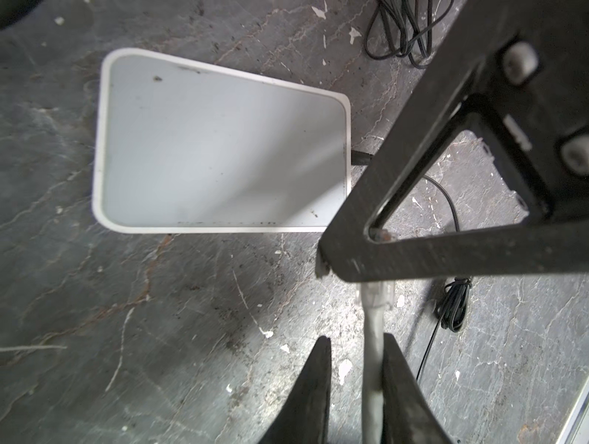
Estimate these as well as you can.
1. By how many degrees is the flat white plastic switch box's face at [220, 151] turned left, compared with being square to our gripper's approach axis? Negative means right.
-26
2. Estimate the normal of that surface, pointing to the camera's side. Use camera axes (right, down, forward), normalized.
[0.17, -0.03, -0.99]
